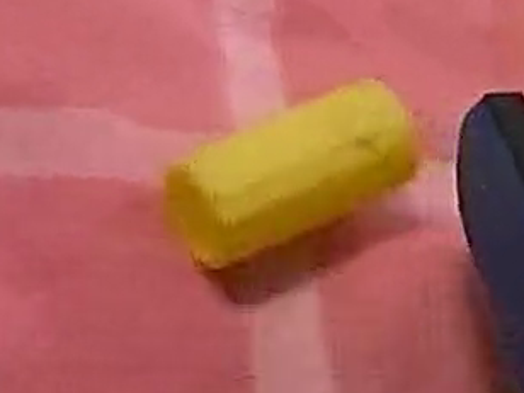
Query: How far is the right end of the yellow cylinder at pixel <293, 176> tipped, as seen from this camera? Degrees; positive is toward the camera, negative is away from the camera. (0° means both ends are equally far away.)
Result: -24
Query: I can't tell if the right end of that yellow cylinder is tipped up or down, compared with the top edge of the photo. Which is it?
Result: up
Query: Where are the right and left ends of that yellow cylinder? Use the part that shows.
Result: <409, 117> and <175, 232>
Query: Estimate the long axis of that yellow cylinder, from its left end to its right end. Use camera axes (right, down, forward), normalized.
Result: [0.84, -0.41, 0.37]
